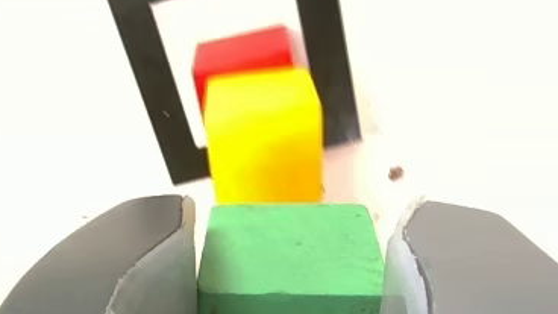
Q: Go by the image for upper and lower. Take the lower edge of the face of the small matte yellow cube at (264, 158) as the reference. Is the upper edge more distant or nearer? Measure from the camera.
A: Nearer
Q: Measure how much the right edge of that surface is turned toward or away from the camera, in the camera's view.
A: Away from the camera by 2 deg
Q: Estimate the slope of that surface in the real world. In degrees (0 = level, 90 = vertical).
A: 1 deg
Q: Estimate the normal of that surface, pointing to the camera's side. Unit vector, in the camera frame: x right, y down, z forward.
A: [0.05, 0.42, -0.91]
